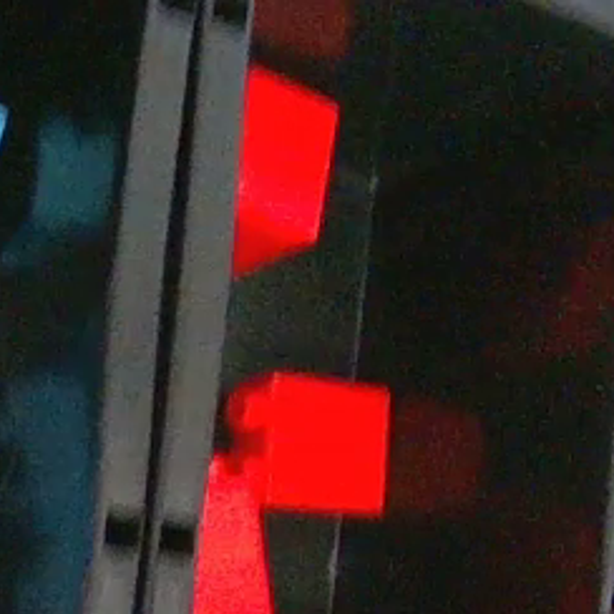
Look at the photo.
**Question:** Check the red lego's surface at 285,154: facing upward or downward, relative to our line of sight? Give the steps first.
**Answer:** Normal (right, down, forward): [0.66, -0.20, -0.73]
Result: Up.

